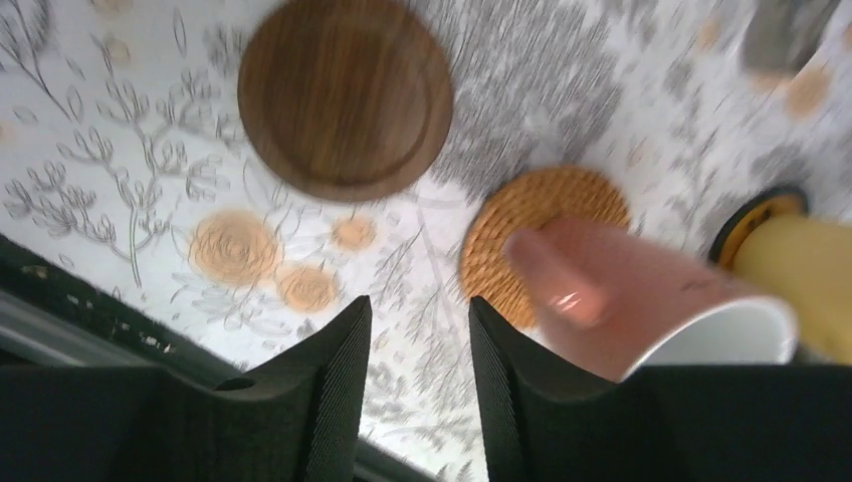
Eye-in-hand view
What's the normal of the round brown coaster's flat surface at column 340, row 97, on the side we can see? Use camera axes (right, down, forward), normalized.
x=0.22, y=0.43, z=-0.88
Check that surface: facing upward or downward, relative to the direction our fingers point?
upward
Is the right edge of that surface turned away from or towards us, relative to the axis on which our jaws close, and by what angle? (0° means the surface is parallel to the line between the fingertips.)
away from us by 13°
